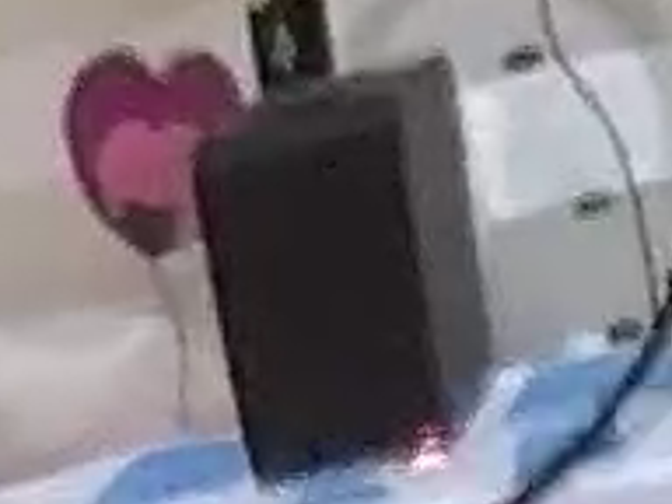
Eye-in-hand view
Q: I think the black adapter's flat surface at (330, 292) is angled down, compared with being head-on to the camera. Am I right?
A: yes
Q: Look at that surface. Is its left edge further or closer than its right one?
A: further
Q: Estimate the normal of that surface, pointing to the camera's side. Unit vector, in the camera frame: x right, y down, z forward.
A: (-0.21, 0.27, -0.94)
